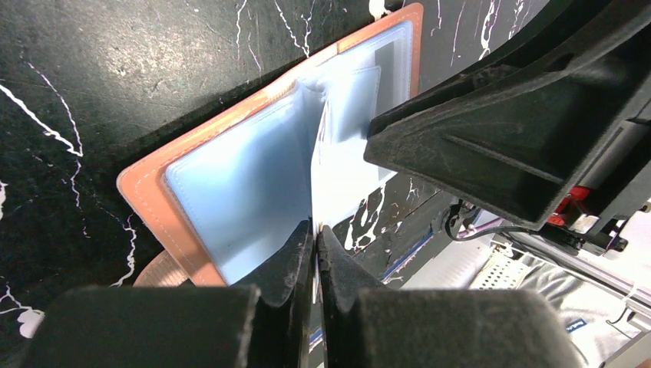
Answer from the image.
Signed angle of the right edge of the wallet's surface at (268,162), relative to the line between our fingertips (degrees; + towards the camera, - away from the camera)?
-43
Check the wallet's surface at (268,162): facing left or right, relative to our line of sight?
Right
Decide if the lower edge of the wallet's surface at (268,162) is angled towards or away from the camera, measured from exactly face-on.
Away
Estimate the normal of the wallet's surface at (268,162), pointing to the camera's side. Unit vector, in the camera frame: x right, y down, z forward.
(0.70, 0.43, -0.57)
